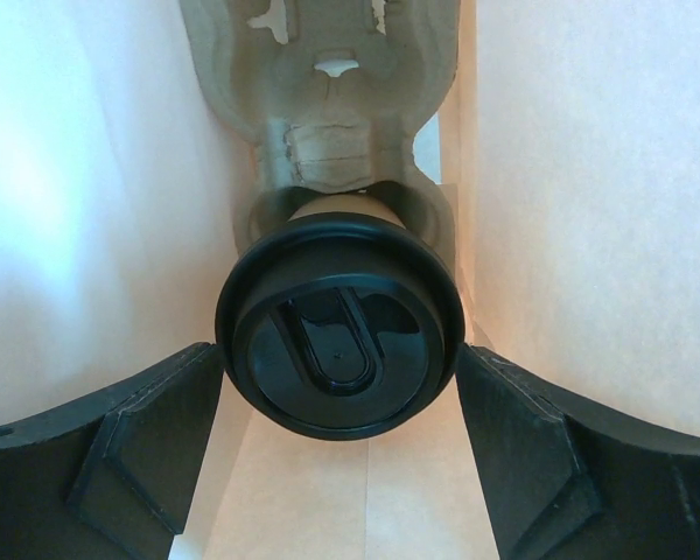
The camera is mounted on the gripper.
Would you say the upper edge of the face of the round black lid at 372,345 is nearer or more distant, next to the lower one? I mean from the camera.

nearer

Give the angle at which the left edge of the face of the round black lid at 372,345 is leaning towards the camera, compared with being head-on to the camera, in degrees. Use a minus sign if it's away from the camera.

4

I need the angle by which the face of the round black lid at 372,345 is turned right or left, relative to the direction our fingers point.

0 degrees

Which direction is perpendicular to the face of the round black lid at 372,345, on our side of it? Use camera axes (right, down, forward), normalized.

(0.02, 0.35, -0.94)

